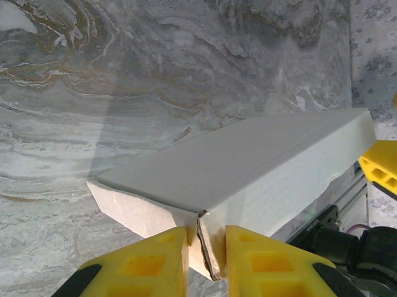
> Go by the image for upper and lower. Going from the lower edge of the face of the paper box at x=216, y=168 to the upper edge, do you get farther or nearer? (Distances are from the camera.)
farther
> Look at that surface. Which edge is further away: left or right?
left
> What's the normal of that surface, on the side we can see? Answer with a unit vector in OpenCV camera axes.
x=-0.21, y=-0.95, z=-0.24
